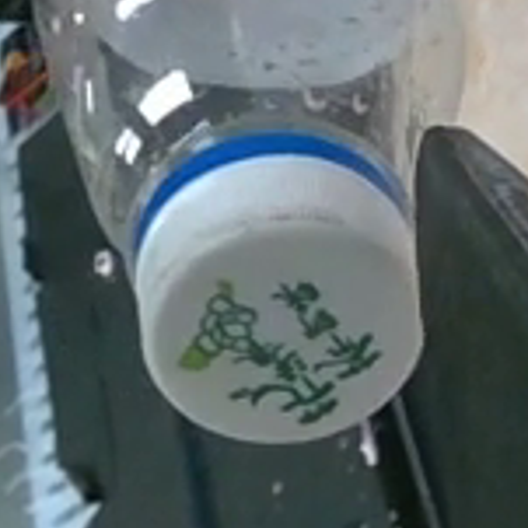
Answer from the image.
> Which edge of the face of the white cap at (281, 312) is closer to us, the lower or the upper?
Upper.
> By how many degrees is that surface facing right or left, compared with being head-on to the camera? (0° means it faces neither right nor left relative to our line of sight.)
Right by 8°.
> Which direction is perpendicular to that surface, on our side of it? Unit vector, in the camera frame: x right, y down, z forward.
[0.11, 0.56, -0.82]
